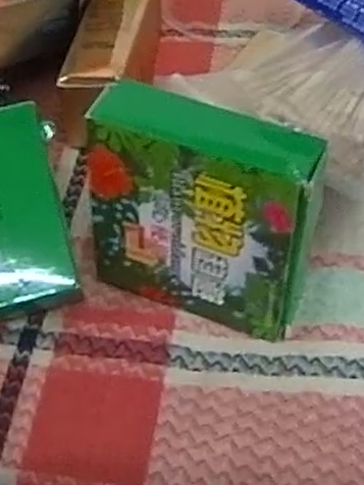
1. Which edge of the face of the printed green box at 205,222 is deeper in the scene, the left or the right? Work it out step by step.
Normal (right, down, forward): (-0.44, 0.57, -0.69)
Result: left
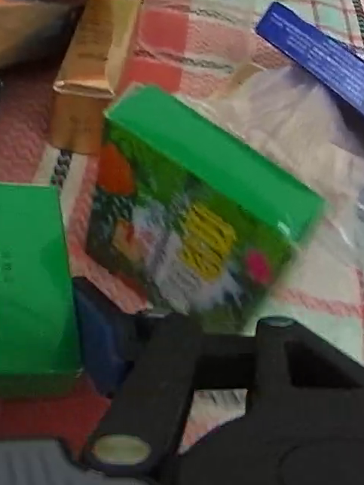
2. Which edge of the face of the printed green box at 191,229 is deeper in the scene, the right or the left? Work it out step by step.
Normal (right, down, forward): (-0.56, 0.51, -0.65)
Result: left
